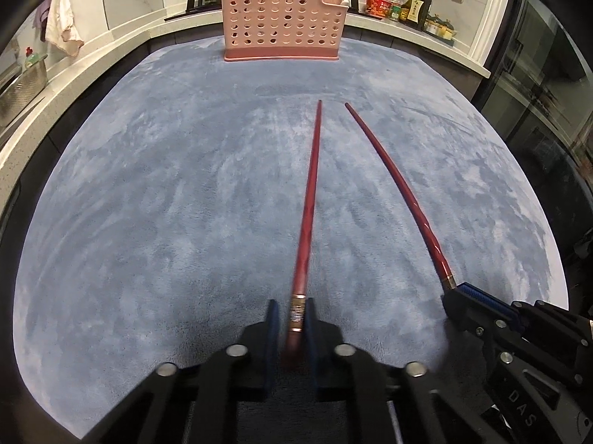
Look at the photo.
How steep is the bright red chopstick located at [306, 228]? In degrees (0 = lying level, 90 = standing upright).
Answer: 0 degrees
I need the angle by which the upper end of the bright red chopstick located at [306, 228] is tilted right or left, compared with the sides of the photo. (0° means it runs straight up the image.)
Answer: right by 7 degrees
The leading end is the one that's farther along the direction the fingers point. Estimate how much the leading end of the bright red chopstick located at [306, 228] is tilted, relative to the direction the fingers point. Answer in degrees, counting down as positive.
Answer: -49
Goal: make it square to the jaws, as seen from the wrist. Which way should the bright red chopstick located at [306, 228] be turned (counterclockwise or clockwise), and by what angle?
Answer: turn it counterclockwise by 10 degrees
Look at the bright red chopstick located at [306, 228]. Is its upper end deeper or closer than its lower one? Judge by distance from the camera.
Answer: deeper
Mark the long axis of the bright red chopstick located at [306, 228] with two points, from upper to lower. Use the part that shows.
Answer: [319, 100] and [290, 356]
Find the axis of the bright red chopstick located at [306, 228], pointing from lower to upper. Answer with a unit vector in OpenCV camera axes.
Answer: [0.12, -0.85, 0.52]
